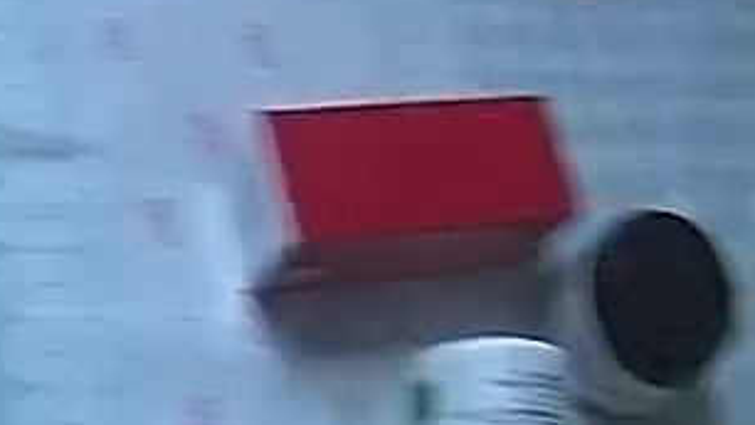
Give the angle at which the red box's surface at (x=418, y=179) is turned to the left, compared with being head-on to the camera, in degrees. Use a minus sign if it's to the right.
-27
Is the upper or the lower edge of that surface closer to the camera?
the lower edge
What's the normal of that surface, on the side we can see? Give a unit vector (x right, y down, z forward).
[0.40, -0.33, -0.86]
